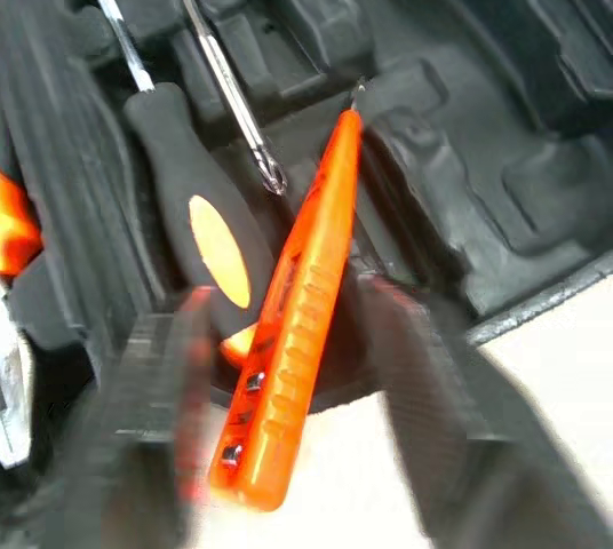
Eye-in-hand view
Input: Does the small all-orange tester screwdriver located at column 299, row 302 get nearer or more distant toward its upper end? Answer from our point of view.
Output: more distant
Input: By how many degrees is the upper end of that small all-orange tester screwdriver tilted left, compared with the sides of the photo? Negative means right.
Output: -16
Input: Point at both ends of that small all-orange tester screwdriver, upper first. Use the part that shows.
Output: column 357, row 105 and column 240, row 502
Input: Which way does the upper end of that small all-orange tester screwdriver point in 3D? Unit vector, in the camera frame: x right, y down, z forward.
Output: [0.26, -0.90, 0.35]
